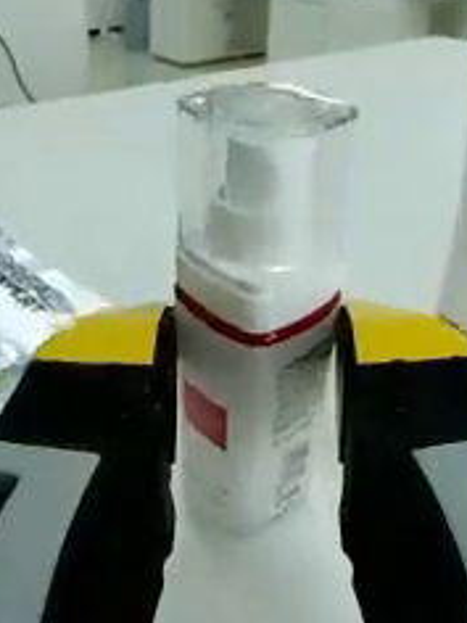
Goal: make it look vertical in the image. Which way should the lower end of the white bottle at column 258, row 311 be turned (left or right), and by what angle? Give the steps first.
Ends: lower column 240, row 532; upper column 273, row 85
Result: turn it right by 4°
